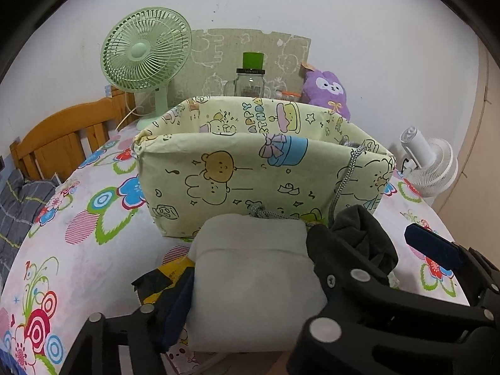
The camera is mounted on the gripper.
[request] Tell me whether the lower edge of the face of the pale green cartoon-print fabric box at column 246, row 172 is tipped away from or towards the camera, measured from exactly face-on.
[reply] Away from the camera.
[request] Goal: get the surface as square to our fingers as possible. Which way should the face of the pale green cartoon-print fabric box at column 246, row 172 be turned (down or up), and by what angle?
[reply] Turn it up by 32 deg.
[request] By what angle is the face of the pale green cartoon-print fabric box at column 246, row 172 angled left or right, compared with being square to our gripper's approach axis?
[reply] Right by 4 deg.
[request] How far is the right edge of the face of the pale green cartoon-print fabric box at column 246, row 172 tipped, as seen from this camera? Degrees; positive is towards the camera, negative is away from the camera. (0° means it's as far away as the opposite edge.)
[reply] -2
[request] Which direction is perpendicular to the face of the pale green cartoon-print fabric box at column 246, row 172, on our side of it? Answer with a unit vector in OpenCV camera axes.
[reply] [0.04, 0.61, -0.79]
